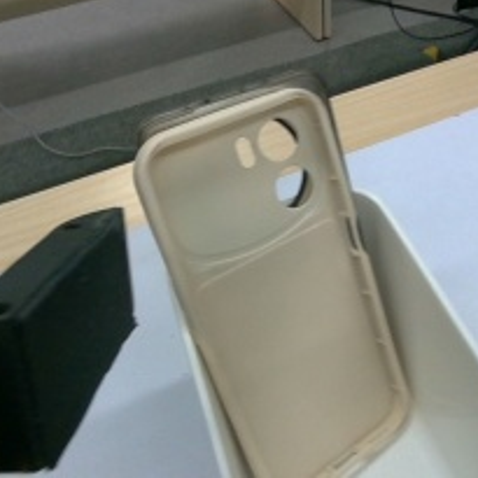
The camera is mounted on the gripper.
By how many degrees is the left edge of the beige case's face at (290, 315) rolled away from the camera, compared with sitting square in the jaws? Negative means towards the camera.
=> -26
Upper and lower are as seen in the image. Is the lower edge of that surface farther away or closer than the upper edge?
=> farther away
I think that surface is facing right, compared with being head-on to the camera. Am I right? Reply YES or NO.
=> YES
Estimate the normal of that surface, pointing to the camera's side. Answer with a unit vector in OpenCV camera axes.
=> x=0.35, y=0.13, z=-0.93
